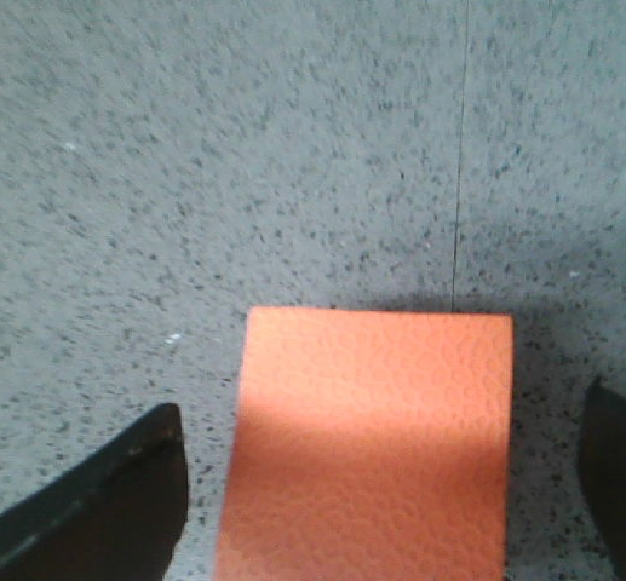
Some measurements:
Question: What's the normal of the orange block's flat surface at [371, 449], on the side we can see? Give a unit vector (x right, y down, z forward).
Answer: (-0.22, -0.33, -0.92)

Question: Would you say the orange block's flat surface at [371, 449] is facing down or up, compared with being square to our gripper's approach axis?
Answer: Up

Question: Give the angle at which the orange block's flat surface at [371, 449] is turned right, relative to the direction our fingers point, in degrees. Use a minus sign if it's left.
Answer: -8

